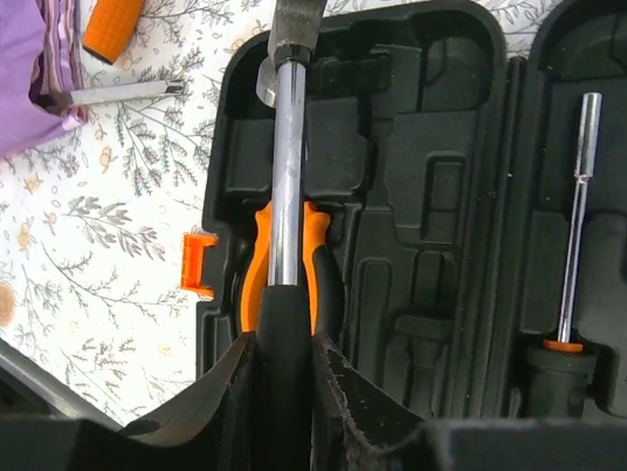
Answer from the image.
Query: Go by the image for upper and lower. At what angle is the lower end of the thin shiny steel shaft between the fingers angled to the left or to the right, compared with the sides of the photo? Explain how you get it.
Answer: Ends: lower (284, 285); upper (291, 61)
Result: 2° left.
